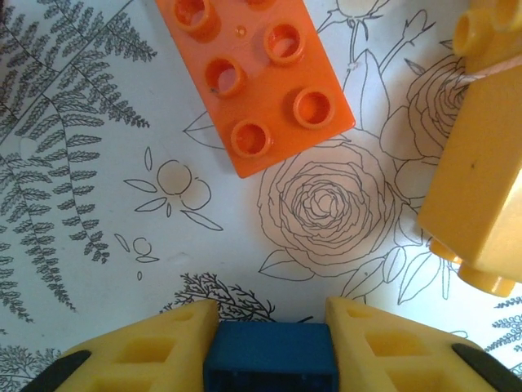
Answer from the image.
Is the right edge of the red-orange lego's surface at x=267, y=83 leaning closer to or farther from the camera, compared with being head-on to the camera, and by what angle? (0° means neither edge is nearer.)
7° closer

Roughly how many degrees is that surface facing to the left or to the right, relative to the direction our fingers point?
8° left

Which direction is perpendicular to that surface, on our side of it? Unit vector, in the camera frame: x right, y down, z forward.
x=-0.15, y=0.15, z=-0.98

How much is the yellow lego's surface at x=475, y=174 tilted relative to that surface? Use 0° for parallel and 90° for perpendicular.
88°

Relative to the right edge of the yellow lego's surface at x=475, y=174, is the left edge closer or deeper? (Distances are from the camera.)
deeper

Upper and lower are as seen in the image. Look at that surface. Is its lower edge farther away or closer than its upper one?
closer

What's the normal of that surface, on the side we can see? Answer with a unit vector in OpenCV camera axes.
x=-0.96, y=-0.28, z=0.06

